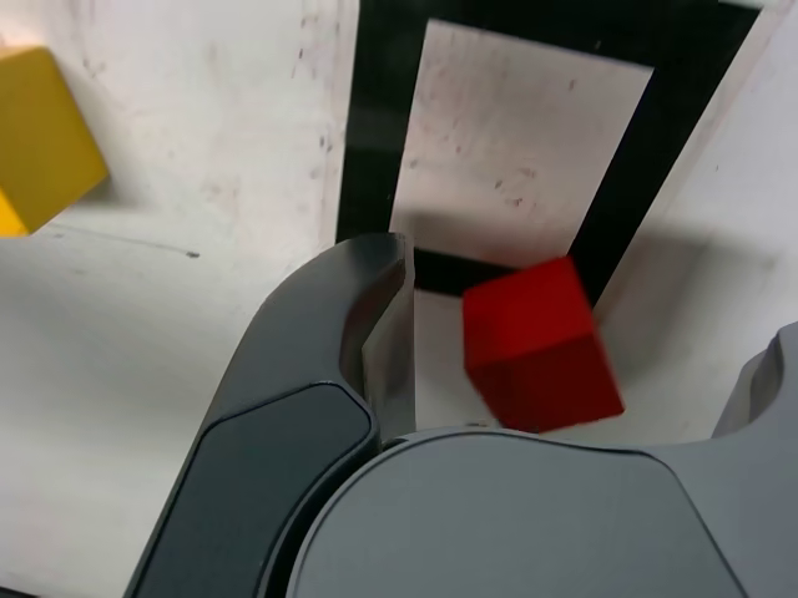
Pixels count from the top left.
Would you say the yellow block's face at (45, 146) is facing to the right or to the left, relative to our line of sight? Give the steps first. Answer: Normal (right, down, forward): (0.99, -0.02, -0.12)
Result: right
